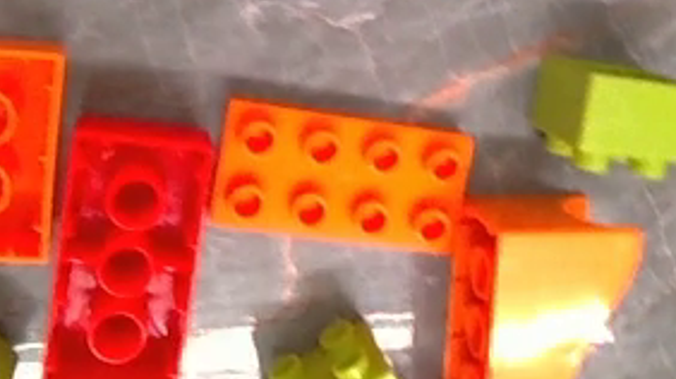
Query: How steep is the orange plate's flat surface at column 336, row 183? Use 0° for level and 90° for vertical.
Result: 3 degrees
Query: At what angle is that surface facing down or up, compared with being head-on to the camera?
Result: down by 13 degrees
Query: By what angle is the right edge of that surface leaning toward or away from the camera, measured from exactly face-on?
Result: away by 12 degrees
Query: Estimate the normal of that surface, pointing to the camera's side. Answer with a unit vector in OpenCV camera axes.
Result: x=0.21, y=0.22, z=-0.95
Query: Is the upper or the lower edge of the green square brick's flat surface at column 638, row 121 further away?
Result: lower
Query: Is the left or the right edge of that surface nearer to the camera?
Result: left
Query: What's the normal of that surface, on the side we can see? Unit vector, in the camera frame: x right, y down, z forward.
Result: x=0.18, y=0.30, z=-0.94
